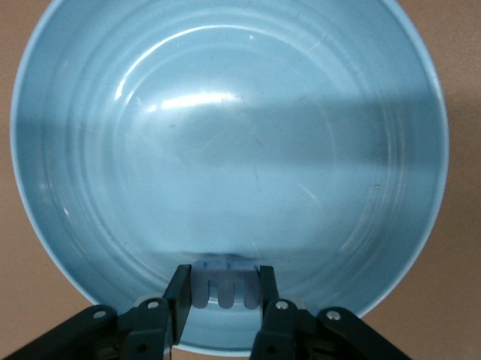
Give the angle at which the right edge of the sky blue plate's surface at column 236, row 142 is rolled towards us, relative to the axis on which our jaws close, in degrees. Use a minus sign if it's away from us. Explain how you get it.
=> Normal (right, down, forward): (-0.11, 0.25, -0.96)
Line between the fingertips: (1.00, -0.02, -0.01)
Result: 6
